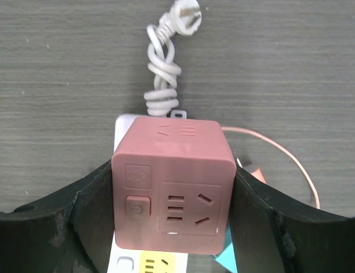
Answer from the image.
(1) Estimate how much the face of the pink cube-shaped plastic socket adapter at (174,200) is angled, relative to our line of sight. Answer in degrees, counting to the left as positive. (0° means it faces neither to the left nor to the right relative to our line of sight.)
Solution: 2
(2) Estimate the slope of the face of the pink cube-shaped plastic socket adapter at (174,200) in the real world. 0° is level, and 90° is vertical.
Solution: 9°
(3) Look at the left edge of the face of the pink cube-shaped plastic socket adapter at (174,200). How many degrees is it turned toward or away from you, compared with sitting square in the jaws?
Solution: 1° away
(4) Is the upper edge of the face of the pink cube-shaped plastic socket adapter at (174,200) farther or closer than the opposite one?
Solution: closer
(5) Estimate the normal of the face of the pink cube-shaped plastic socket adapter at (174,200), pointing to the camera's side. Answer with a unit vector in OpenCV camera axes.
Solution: (-0.02, 0.28, -0.96)
